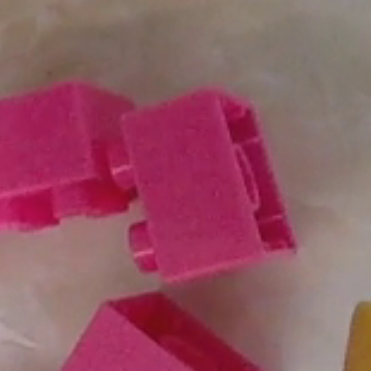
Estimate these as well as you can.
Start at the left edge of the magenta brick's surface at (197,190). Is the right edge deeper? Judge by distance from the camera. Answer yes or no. No.
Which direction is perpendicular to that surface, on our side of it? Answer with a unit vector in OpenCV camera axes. [-0.27, -0.05, -0.96]
